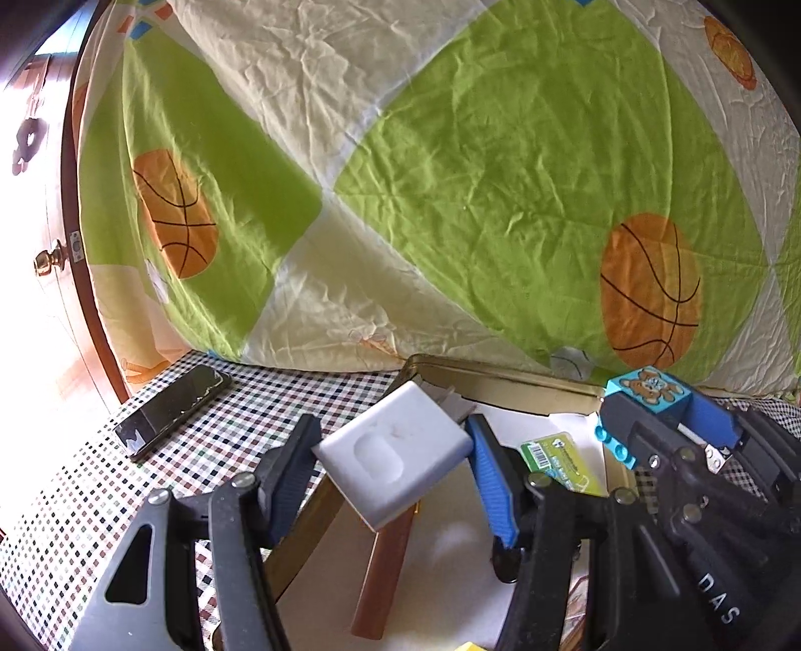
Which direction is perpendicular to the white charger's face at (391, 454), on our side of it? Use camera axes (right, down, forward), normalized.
[0.05, -0.67, -0.75]

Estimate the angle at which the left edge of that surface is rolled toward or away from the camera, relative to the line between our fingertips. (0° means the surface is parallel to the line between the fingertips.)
1° toward the camera

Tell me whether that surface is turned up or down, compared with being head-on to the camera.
up

